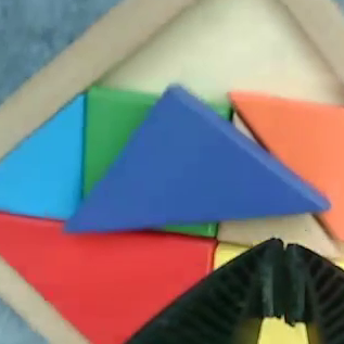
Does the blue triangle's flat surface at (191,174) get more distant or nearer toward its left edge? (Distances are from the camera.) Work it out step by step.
Normal (right, down, forward): (-0.31, 0.25, -0.92)
Result: more distant
